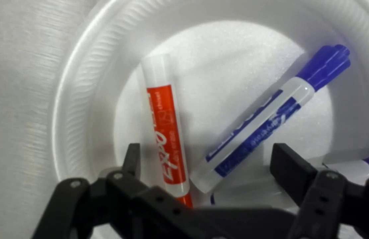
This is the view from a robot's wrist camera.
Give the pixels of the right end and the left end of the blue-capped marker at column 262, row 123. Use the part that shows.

column 345, row 46 and column 195, row 186

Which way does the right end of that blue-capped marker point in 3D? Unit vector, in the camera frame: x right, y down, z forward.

[0.70, -0.71, -0.11]

